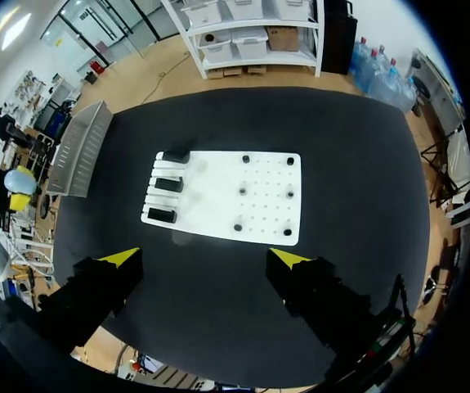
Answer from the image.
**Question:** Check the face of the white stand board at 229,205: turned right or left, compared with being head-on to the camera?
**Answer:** Left

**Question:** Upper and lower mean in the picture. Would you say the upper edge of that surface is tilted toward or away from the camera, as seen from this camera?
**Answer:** Away

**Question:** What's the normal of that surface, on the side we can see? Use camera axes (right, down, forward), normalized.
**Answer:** (-0.17, -0.25, -0.95)

